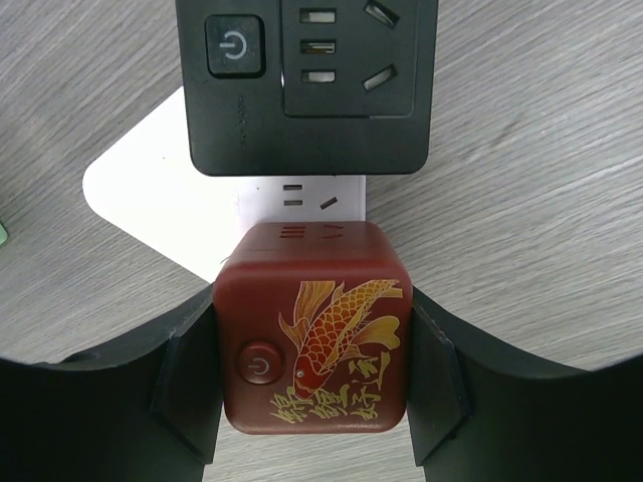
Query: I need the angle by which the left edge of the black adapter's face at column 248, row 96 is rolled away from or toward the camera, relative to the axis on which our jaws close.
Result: 9 degrees away
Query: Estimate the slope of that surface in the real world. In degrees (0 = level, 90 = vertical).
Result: 8 degrees
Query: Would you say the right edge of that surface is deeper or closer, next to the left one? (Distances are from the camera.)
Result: closer
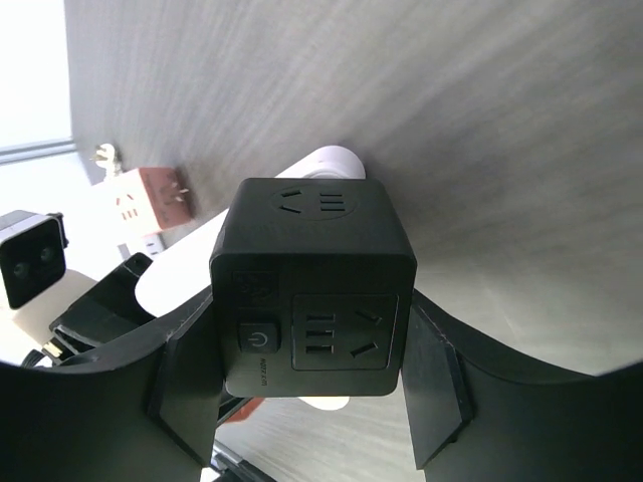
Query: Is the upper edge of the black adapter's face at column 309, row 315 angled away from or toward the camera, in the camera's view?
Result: toward
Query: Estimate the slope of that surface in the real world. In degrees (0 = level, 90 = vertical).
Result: 51 degrees
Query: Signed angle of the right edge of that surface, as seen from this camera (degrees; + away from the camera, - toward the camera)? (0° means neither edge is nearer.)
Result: 0
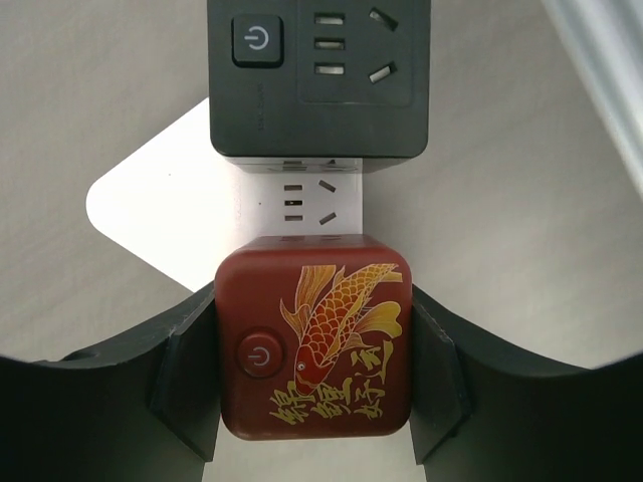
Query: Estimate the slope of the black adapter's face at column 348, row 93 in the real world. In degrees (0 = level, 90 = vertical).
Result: 13 degrees
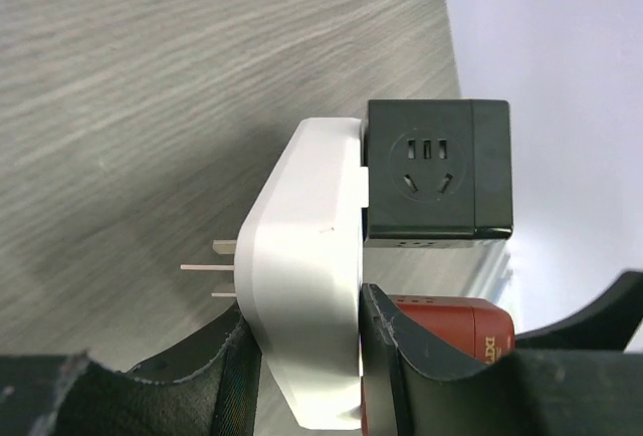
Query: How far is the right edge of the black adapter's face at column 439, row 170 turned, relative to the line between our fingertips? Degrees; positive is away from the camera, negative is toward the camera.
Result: -7
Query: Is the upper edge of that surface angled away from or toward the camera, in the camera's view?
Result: away
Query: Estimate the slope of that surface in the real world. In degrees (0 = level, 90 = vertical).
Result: 57 degrees
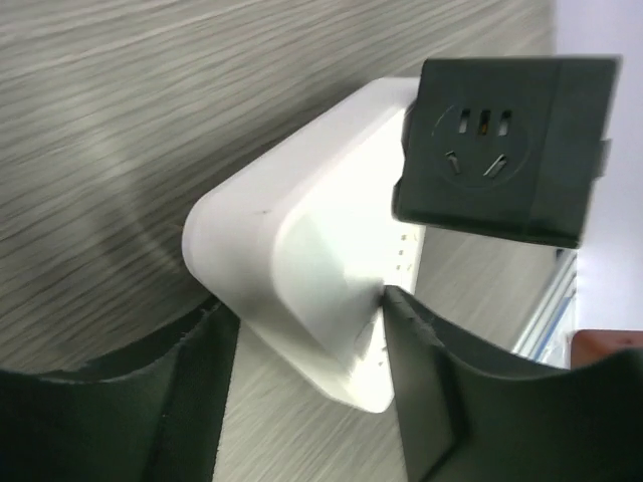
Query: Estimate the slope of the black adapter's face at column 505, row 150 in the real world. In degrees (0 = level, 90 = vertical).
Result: 73 degrees
